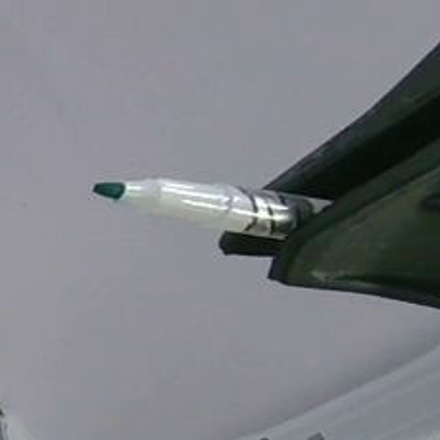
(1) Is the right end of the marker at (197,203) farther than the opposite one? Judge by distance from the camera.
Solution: yep
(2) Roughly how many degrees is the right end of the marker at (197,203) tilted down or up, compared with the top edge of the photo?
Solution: down by 9°
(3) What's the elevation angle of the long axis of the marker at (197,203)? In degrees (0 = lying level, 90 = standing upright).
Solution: 29°
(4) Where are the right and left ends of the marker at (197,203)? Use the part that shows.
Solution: (312,221) and (93,186)
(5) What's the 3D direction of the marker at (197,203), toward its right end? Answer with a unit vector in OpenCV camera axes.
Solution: x=0.66, y=0.16, z=0.73
